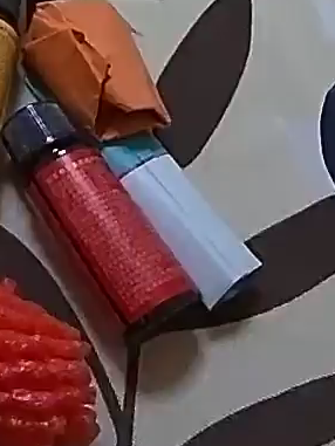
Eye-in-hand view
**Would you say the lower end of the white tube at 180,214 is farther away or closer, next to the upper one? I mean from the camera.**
Closer

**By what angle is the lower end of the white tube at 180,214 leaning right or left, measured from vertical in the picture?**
40 deg right

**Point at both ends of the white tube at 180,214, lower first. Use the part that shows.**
242,288 and 118,138

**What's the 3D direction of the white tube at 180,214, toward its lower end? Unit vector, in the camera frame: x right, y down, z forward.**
[0.58, 0.74, -0.34]

